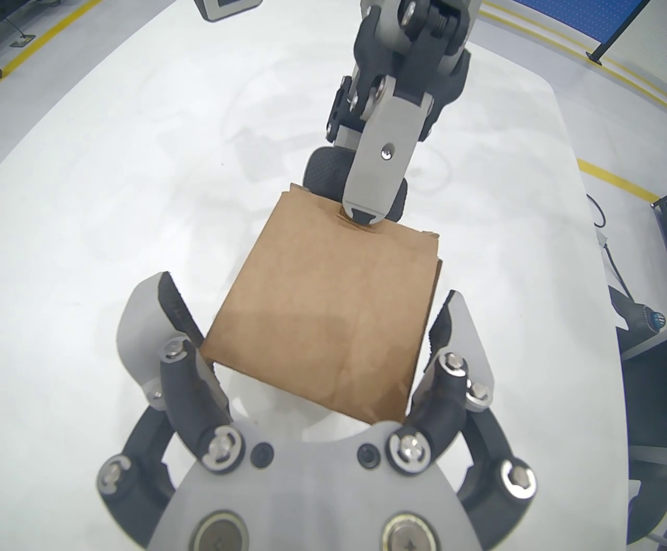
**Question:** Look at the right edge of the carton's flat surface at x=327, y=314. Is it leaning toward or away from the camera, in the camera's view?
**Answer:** away

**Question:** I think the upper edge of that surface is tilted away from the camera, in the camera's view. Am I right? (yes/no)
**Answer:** yes

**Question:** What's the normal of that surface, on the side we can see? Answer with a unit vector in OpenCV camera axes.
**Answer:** (0.21, -0.38, -0.90)

